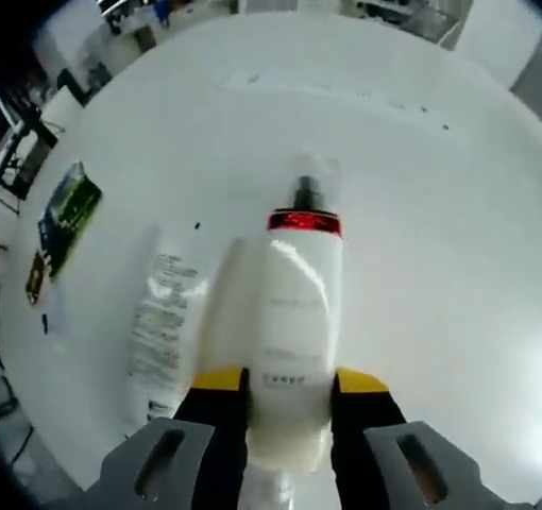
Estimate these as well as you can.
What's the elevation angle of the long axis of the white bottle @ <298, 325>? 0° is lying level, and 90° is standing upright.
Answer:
2°
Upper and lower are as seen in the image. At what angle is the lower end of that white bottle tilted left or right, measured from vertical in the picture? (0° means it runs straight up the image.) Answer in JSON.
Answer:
{"direction": "left", "degrees": 4}
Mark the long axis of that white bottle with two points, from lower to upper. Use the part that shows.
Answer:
<286, 471> and <307, 175>
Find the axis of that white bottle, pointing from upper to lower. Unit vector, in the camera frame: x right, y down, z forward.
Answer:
(-0.09, 0.96, -0.25)
